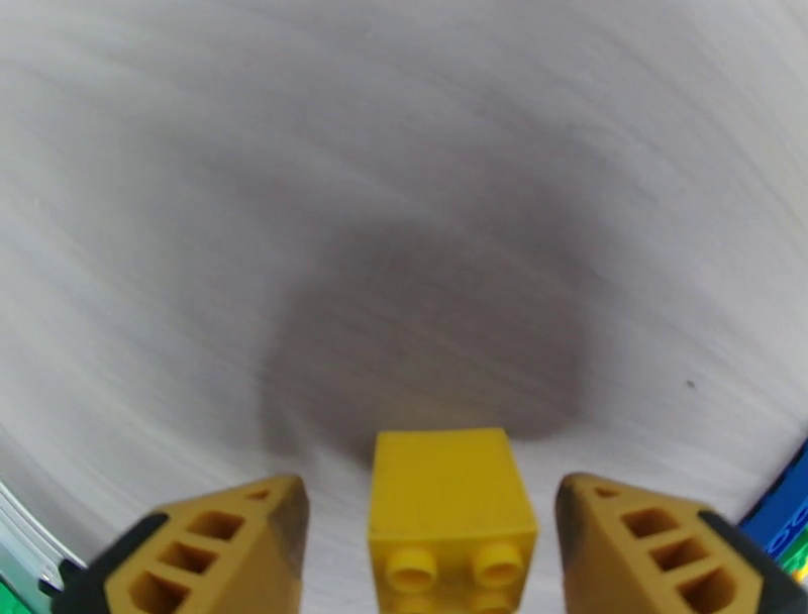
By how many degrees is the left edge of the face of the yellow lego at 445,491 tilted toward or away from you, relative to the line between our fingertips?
Away by 2°
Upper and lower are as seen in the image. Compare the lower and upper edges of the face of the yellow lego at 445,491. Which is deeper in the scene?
Upper
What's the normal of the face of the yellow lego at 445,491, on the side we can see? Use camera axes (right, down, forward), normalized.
(-0.03, -0.97, -0.23)
